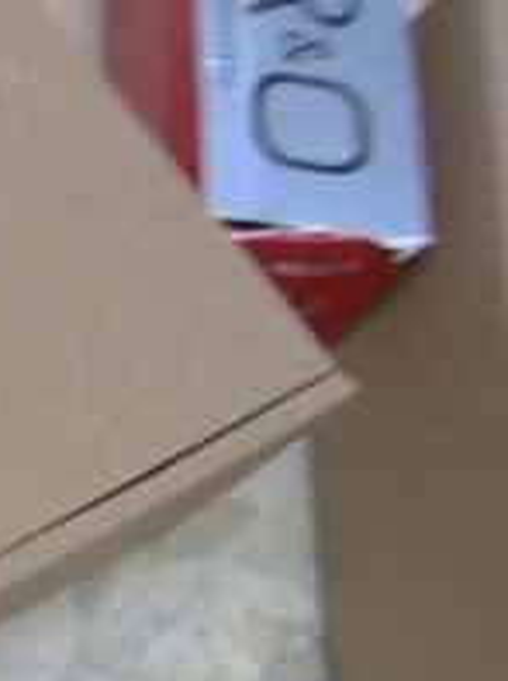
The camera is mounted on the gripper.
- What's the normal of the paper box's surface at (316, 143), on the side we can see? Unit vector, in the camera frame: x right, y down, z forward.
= x=0.53, y=-0.52, z=-0.67
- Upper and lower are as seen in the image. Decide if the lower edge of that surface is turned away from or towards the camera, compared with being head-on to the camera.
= towards
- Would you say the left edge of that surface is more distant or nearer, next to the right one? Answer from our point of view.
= nearer
